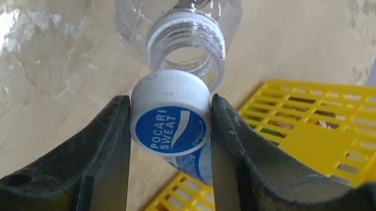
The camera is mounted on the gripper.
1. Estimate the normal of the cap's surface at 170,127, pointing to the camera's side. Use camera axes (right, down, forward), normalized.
(0.04, 0.63, -0.78)
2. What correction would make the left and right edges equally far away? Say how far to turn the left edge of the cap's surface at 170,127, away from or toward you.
0 degrees
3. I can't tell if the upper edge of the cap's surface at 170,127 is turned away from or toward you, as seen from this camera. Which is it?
Toward me
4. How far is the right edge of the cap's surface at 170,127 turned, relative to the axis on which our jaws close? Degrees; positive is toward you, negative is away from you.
-1
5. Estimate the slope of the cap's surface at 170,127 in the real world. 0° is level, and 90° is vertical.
39 degrees
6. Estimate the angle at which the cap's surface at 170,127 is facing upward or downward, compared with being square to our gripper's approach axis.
18 degrees upward
